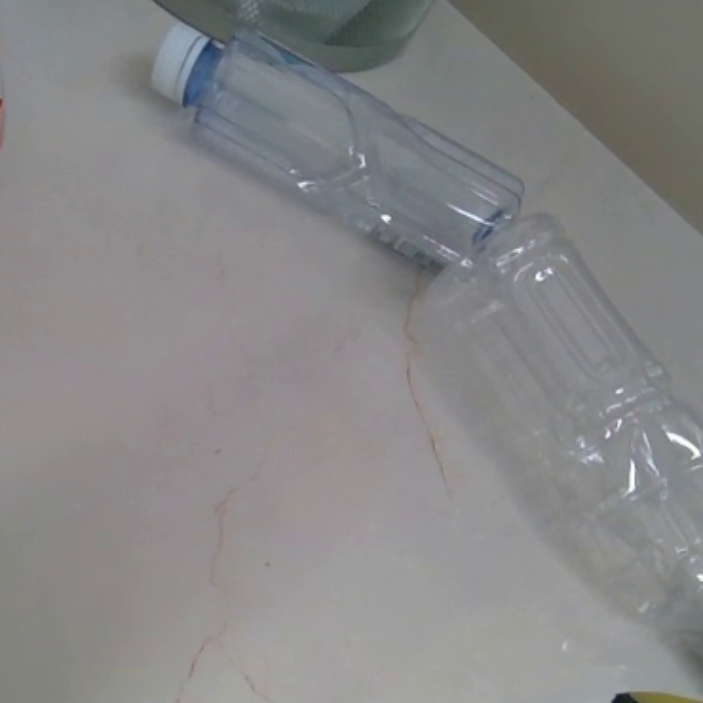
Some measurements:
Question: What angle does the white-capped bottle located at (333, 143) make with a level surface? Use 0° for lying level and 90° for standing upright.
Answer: 1 degree

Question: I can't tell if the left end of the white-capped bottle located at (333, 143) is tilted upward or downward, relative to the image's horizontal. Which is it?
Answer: up

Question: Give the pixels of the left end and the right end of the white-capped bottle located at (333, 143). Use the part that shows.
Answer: (161, 46) and (499, 238)

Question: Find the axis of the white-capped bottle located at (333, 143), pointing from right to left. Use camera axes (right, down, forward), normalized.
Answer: x=-0.86, y=-0.50, z=-0.09

